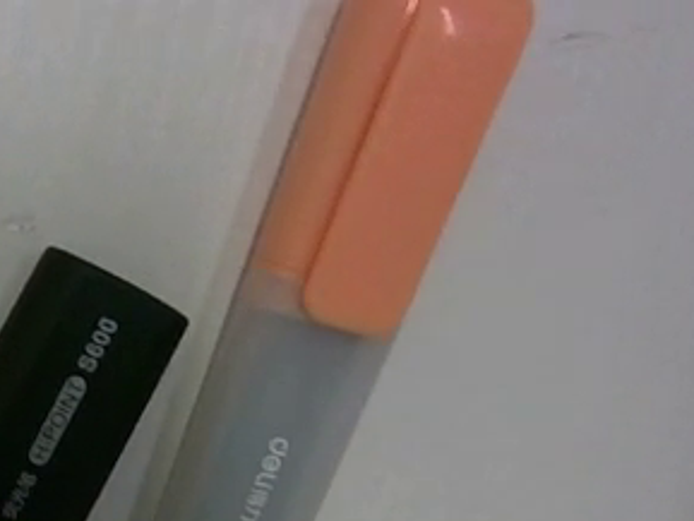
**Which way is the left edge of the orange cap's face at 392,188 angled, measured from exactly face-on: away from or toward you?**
toward

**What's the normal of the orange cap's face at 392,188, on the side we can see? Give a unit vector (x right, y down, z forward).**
x=0.38, y=0.12, z=-0.92

